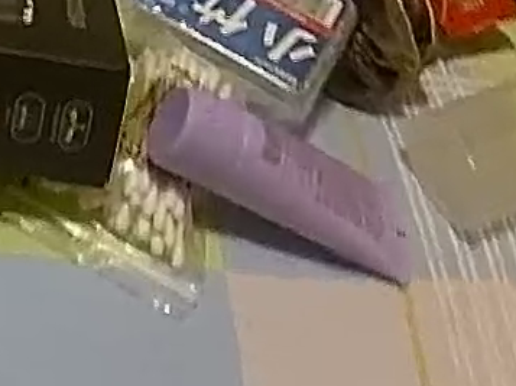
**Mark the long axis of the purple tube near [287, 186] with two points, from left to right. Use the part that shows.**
[156, 111] and [415, 263]

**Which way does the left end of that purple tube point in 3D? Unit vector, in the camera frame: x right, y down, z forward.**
x=-0.76, y=-0.42, z=-0.50

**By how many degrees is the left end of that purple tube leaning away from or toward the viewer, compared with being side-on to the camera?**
32° toward

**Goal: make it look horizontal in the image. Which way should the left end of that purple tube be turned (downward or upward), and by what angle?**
Turn it 30° down

